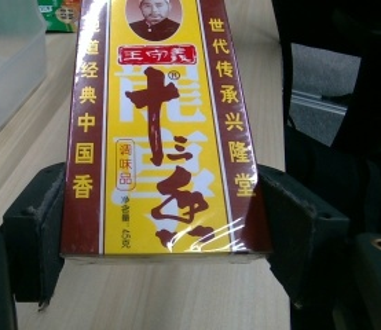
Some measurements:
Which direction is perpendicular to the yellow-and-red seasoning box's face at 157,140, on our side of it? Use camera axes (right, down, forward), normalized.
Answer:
[0.18, -0.40, -0.90]
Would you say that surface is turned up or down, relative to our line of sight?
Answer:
Up.
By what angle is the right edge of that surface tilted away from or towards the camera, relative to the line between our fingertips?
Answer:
0°.
